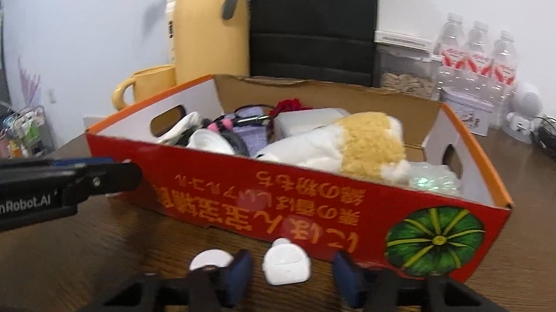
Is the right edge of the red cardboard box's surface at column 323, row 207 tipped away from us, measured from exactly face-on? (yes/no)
no

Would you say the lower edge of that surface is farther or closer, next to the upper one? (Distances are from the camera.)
farther

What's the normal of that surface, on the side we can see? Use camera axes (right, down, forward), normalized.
[-0.35, 0.47, -0.81]

